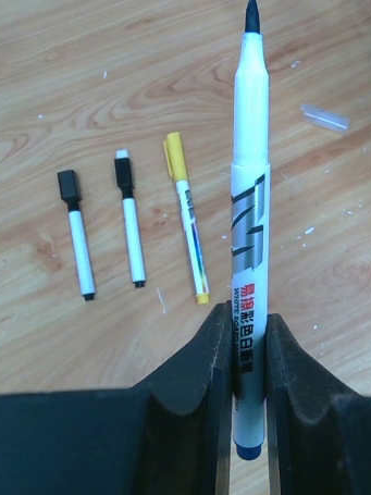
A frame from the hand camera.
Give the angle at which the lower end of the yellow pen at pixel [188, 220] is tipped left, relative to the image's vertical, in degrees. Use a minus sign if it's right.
-11
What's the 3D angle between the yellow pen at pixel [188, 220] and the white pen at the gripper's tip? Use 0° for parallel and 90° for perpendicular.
32 degrees.
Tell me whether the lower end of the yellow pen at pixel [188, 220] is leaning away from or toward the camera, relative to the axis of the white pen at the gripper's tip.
Toward.
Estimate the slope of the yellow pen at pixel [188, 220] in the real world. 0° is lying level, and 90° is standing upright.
1 degree.
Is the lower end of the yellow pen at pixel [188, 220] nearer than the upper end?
Yes.
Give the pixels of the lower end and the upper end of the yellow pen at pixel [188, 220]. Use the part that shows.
[205, 303] and [171, 133]
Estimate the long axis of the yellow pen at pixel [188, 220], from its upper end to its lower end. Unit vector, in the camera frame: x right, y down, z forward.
[0.19, 0.96, -0.22]
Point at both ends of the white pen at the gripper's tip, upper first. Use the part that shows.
[252, 0] and [248, 459]
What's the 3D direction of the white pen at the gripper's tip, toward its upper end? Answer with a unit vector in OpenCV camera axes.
[-0.04, -0.95, -0.32]
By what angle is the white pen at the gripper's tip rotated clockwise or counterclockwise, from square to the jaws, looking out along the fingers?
Counterclockwise by 1 degree.
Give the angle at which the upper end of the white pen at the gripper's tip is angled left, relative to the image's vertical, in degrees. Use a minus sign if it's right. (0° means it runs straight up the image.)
0
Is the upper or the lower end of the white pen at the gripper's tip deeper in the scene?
Lower.
